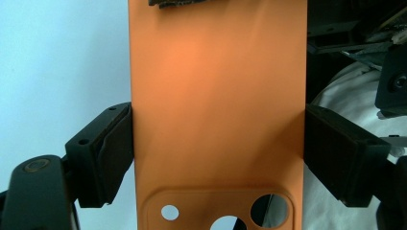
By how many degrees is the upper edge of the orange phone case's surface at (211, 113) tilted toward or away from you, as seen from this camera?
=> toward me by 4°
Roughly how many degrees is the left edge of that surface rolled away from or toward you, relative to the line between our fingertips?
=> away from me by 1°
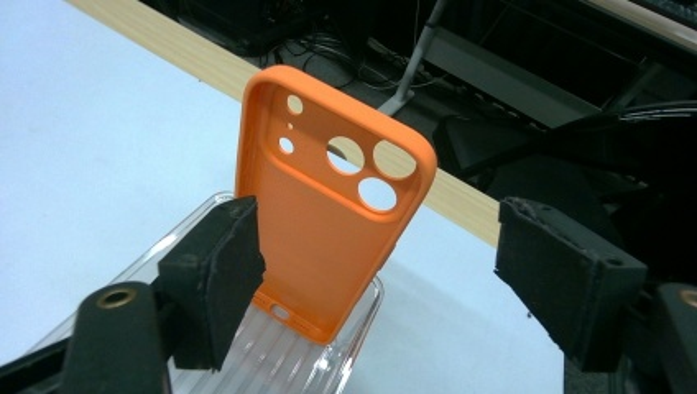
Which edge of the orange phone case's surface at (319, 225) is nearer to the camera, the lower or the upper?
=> the upper edge
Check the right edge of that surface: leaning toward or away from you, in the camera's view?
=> toward me
